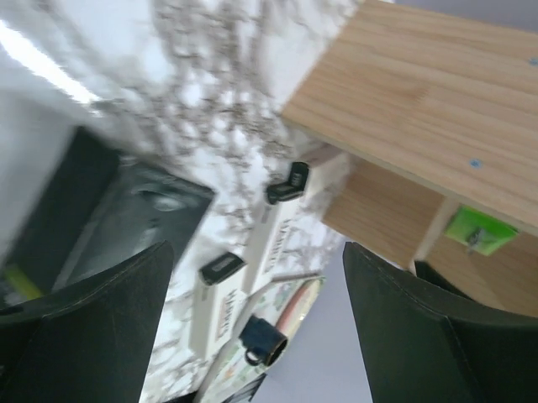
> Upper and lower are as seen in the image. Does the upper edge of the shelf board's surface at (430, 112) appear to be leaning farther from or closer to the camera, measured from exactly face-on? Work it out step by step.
Normal (right, down, forward): [-0.27, -0.37, -0.89]
Result: farther from the camera
